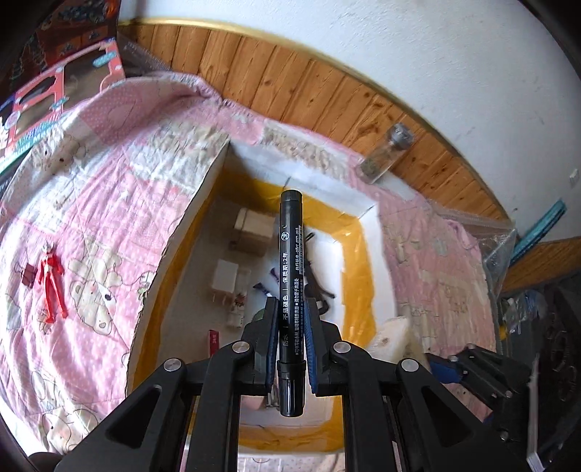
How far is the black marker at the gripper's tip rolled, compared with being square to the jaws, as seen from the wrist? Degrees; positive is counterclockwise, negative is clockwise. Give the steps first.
Ends: upper <291, 190>; lower <291, 416>
Axis, lower to upper (right, down, forward): (0.00, -0.94, 0.34)
Fingers: (-0.01, -0.22, 0.98)
Result: 0
